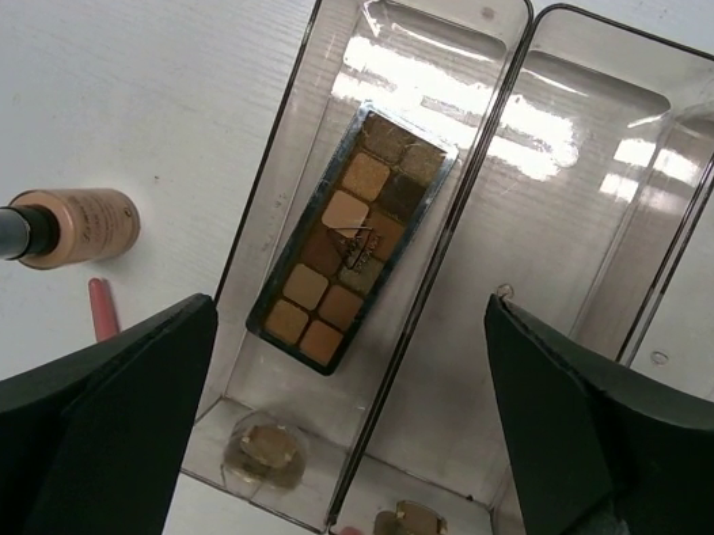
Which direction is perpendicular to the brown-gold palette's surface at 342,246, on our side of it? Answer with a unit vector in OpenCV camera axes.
x=-0.16, y=0.14, z=-0.98

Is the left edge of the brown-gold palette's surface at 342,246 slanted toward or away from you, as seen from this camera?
Away from me

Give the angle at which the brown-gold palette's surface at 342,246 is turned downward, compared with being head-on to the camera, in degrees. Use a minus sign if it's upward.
6

